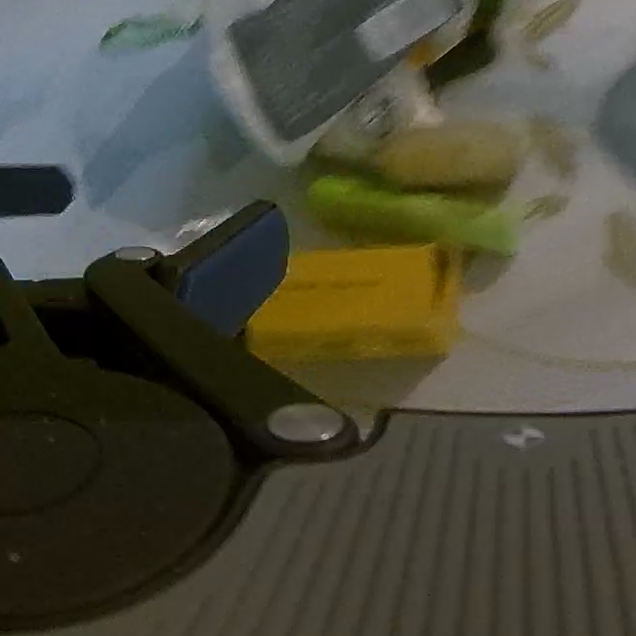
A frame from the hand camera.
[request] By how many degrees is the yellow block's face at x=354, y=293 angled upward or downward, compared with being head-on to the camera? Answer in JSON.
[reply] {"direction": "up", "degrees": 21}
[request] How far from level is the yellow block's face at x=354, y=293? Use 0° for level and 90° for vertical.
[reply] 4 deg
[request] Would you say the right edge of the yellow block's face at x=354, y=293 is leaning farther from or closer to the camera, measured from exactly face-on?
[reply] closer
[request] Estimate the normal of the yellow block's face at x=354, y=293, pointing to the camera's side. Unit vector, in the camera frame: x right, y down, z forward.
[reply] (-0.30, -0.31, -0.90)
